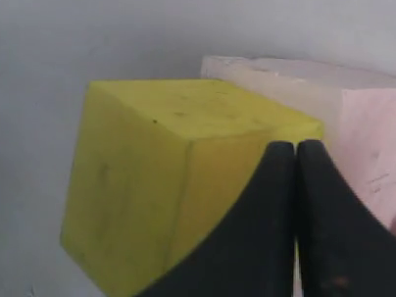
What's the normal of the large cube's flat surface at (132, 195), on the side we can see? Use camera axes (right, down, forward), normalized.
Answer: (-0.79, 0.06, -0.61)
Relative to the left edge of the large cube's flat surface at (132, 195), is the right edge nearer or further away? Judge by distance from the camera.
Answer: nearer
